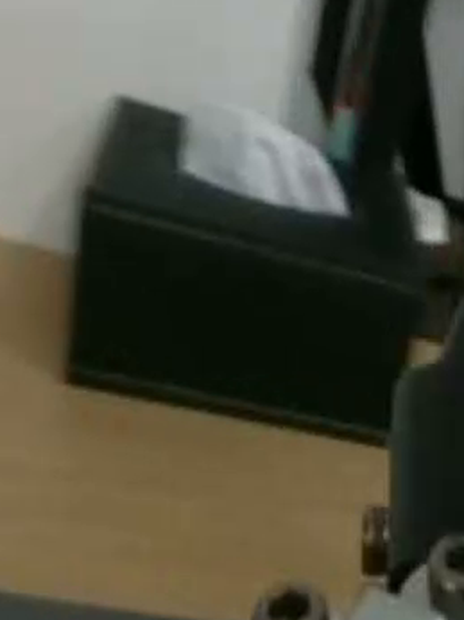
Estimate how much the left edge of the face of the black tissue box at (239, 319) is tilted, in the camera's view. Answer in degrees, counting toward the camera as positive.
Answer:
-3
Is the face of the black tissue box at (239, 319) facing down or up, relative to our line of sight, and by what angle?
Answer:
Down by 28°.
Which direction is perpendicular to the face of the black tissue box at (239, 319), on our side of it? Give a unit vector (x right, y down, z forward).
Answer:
[-0.05, 0.47, -0.88]
